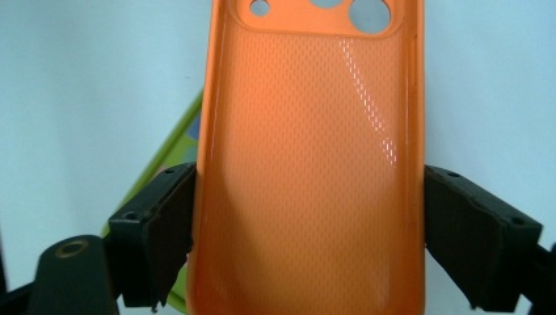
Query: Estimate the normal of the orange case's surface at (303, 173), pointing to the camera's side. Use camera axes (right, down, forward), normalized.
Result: [-0.01, -0.14, -0.99]
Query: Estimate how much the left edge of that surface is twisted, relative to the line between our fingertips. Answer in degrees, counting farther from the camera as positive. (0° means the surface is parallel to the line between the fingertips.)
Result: 1
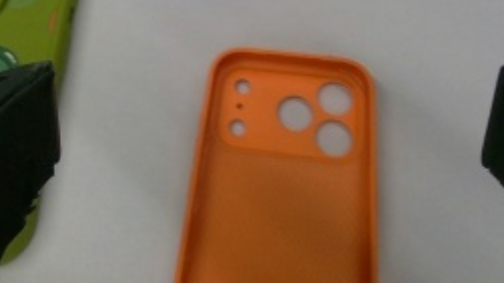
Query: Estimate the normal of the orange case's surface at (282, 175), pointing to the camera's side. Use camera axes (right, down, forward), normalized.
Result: [0.00, -0.28, -0.96]
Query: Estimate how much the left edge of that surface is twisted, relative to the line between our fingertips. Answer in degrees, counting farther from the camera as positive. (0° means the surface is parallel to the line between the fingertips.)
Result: 3
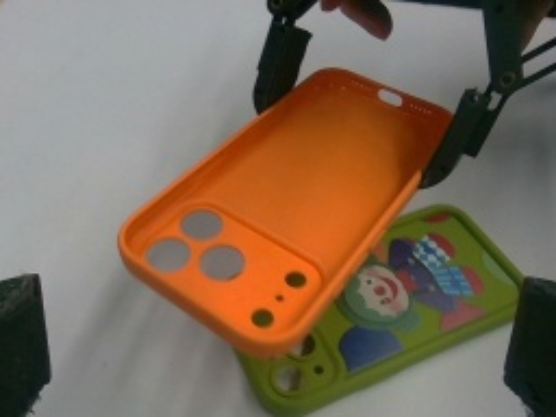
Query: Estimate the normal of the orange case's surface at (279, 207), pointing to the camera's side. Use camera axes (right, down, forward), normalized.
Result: [0.10, -0.69, -0.72]
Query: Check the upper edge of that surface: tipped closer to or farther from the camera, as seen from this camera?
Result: farther from the camera
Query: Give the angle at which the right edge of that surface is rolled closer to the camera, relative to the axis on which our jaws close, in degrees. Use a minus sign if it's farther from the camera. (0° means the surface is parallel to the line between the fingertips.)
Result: -2
